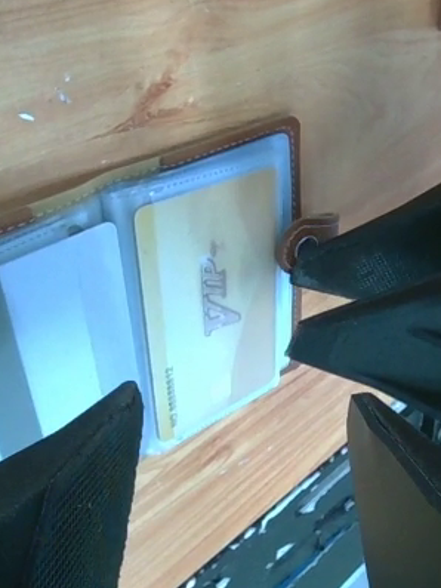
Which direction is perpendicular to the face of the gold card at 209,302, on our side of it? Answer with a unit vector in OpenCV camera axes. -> (0.65, 0.35, -0.67)
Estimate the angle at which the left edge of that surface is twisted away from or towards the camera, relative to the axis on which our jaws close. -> towards by 44 degrees
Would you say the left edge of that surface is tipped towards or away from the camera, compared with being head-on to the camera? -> towards
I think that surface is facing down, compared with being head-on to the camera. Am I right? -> yes
